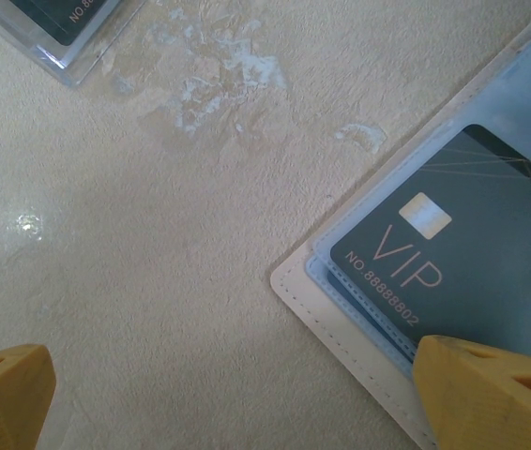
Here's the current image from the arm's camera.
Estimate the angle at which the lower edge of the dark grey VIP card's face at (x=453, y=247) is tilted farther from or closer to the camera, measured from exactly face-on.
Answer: 8 deg closer to the camera
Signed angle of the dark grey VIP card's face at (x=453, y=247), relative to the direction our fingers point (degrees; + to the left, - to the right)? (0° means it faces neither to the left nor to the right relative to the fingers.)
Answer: 16
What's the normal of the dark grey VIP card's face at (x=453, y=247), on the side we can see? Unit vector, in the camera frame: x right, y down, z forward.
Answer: [-0.13, -0.18, -0.97]
